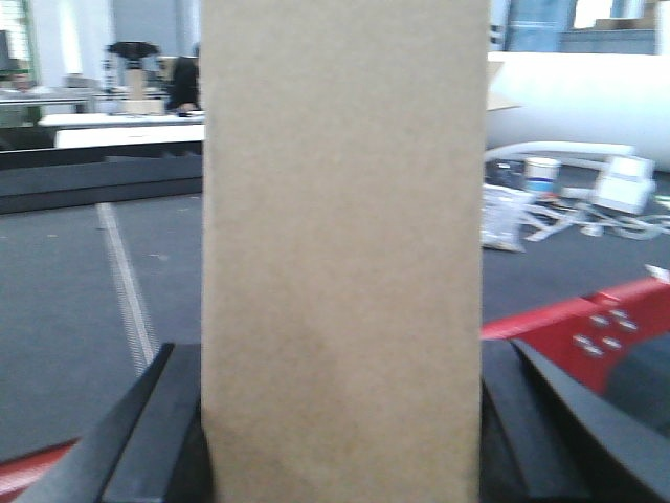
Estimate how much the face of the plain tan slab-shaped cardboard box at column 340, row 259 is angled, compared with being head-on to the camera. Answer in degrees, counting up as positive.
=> -4
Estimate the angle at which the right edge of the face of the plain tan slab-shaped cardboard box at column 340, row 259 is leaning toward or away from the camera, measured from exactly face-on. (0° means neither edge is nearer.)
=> Away by 2°.
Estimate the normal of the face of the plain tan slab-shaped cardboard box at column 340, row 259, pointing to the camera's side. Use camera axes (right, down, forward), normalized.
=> x=0.03, y=0.06, z=-1.00
